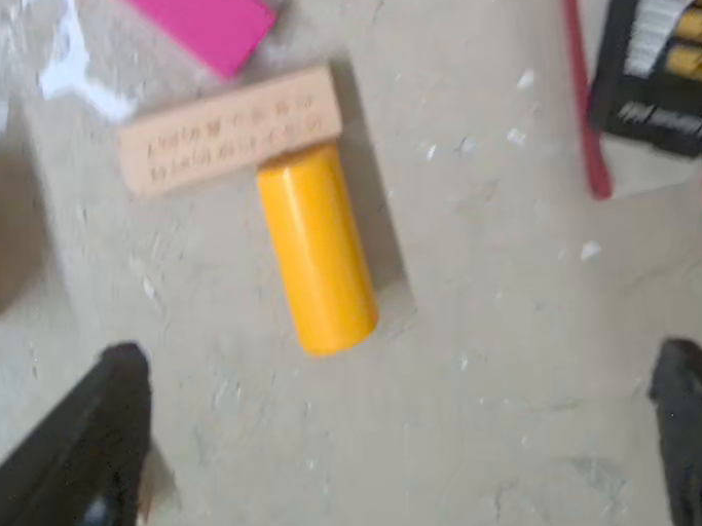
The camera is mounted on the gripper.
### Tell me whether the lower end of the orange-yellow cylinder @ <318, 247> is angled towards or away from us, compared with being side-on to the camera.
away

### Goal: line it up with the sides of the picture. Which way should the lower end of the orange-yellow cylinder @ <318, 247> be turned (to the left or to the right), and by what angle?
turn it 14 deg left

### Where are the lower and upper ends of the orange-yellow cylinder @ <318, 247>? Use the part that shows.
<343, 350> and <295, 152>

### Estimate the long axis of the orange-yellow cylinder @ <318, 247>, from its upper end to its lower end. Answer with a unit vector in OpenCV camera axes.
x=0.26, y=0.90, z=0.34

